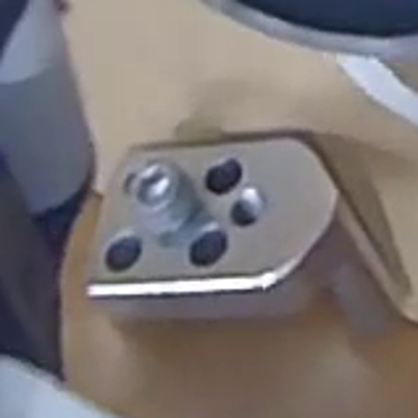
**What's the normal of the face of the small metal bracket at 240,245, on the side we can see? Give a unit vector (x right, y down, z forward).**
(-0.36, -0.38, -0.85)

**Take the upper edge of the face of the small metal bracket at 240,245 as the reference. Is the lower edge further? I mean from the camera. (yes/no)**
No

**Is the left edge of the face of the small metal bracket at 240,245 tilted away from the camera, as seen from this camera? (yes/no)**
Yes

